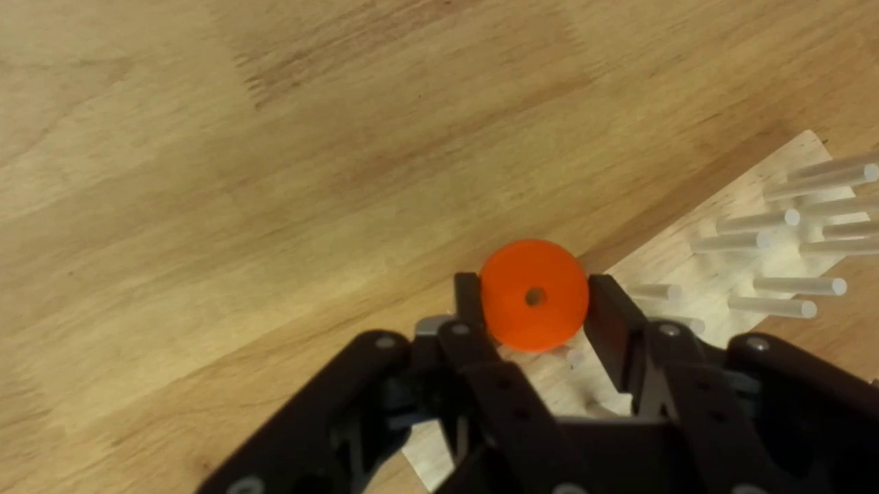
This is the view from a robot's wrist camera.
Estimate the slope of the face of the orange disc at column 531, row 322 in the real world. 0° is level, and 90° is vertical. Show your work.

Normal (right, down, forward): x=-0.03, y=0.02, z=-1.00
Up: x=0.14, y=-0.07, z=-0.99
Result: 12°

